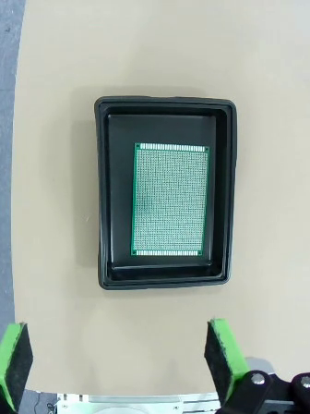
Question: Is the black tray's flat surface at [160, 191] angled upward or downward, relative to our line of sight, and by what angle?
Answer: 7° downward

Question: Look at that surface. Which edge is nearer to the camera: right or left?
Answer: the left edge

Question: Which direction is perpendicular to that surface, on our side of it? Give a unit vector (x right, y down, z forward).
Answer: (0.15, 0.17, -0.97)

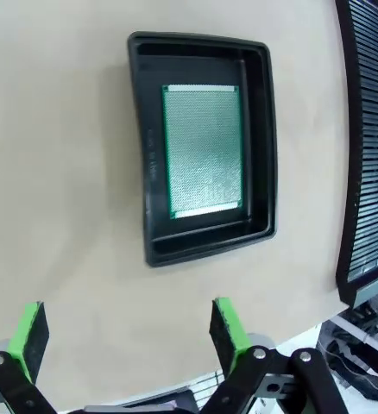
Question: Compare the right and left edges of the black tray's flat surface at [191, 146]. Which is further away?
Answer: the right edge

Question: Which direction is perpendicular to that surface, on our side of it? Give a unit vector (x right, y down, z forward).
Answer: (0.44, 0.22, -0.87)

